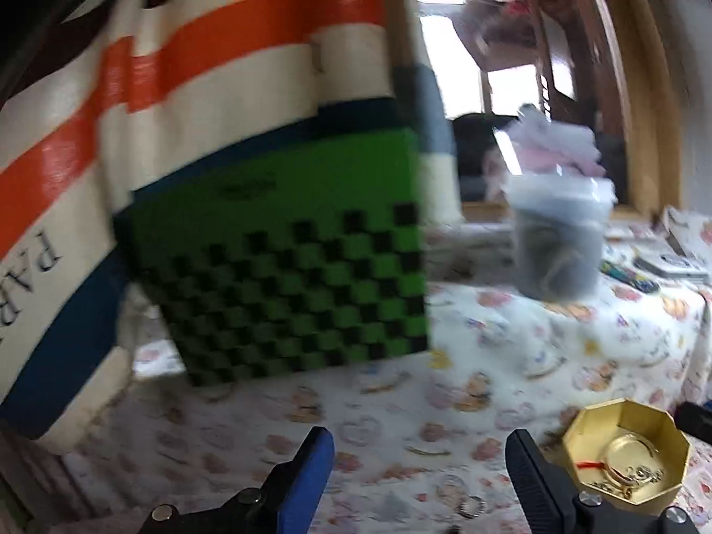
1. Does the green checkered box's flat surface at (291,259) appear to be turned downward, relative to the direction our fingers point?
Yes
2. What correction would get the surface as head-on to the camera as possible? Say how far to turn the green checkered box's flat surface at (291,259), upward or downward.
Turn it upward by 16 degrees
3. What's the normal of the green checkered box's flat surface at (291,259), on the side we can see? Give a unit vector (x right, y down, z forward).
[-0.03, 0.29, -0.96]
